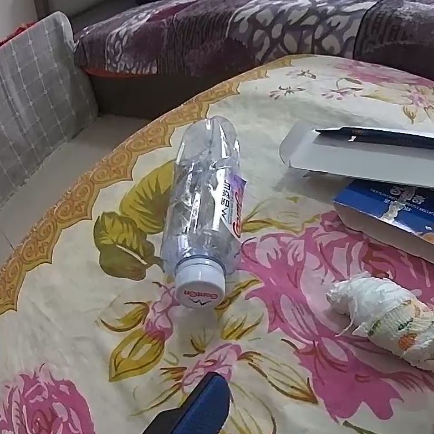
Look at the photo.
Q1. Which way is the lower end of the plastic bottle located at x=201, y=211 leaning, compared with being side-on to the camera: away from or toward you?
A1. Toward

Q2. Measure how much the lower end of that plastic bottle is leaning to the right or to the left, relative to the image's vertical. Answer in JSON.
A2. {"direction": "left", "degrees": 3}

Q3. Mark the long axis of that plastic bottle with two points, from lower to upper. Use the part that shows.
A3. x=201, y=307 and x=210, y=115

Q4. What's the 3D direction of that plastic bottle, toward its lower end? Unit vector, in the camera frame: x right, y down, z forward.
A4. x=0.01, y=0.72, z=-0.69

